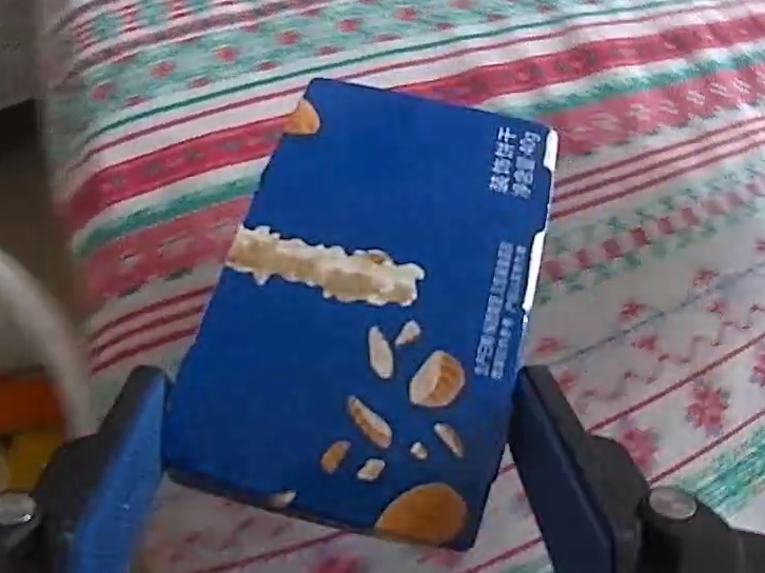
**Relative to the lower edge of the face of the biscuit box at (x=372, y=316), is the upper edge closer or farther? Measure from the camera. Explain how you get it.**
Normal (right, down, forward): x=0.03, y=-0.38, z=-0.92
Result: farther

